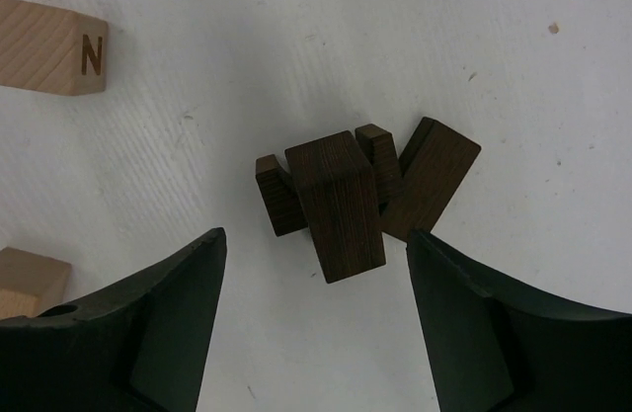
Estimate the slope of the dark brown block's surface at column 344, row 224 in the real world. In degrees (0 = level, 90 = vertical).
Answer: 11°
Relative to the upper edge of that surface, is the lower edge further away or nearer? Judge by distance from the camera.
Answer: further away
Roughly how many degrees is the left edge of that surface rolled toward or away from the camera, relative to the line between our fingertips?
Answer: toward by 14°
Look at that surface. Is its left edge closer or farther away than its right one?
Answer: closer
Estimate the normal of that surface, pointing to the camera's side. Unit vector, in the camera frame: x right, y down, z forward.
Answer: x=0.22, y=0.49, z=-0.84
